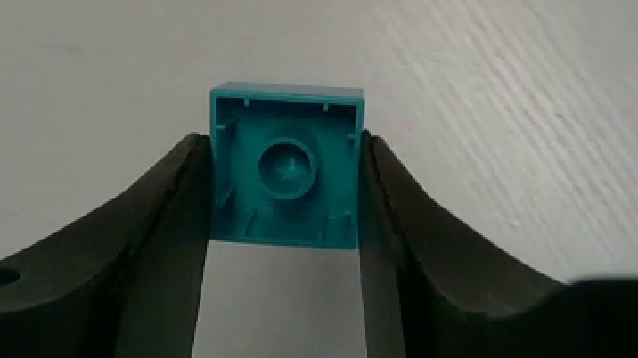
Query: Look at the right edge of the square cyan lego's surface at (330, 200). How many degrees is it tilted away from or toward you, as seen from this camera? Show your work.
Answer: Normal (right, down, forward): x=-0.04, y=0.22, z=-0.98
Result: Toward by 1°
